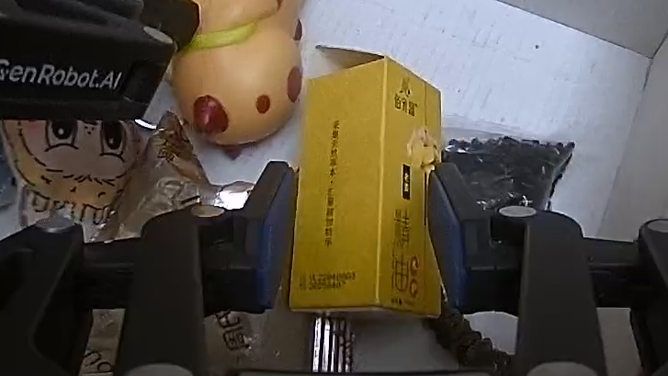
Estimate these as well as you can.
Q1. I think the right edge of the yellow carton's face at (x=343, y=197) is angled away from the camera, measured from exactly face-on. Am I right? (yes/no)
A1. no

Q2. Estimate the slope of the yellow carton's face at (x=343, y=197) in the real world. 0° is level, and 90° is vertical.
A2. 28°

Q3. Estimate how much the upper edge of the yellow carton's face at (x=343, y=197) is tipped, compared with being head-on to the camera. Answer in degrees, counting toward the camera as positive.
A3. -18

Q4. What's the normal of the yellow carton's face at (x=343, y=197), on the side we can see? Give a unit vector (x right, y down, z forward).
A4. x=-0.51, y=-0.29, z=-0.81

